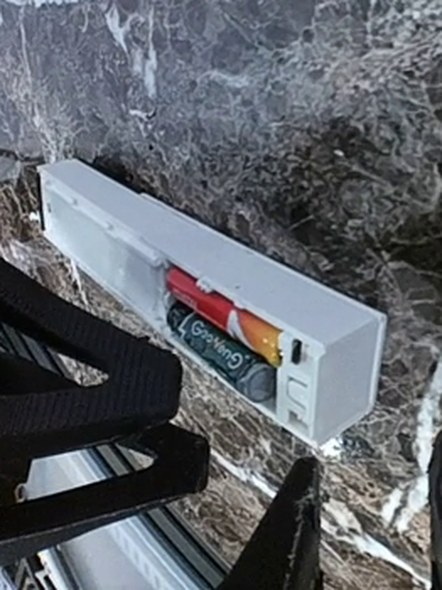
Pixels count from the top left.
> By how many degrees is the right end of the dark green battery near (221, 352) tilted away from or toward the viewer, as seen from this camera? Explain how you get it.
Ends: right (275, 393); left (169, 309)
Axis, left to right (right, down, forward): [0.59, 0.41, -0.69]
Result: Toward by 41°.
